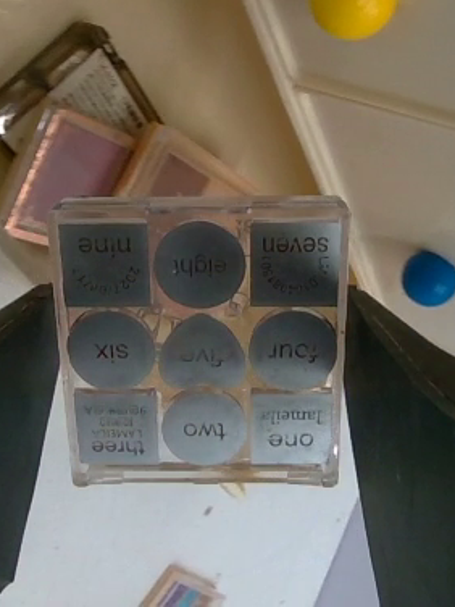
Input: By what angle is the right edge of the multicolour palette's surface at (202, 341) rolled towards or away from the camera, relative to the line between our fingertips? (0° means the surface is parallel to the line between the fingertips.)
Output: 0°
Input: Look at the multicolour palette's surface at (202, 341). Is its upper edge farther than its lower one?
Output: nope
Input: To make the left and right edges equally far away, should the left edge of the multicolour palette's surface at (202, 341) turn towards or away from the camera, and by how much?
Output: turn it towards the camera by 3°
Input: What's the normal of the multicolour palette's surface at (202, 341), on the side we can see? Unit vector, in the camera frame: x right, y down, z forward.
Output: x=-0.01, y=0.25, z=-0.97
